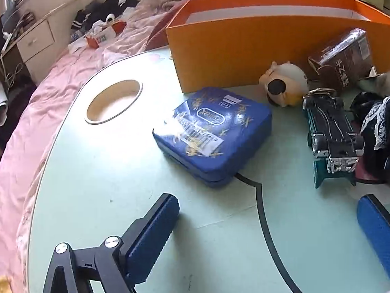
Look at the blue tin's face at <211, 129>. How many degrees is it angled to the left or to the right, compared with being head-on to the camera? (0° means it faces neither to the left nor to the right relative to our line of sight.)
Left by 14 deg
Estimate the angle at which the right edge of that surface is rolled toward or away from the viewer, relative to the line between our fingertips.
0 deg
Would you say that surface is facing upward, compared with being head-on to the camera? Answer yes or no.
Yes
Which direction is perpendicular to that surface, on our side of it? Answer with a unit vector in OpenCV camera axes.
x=-0.24, y=-0.62, z=-0.74
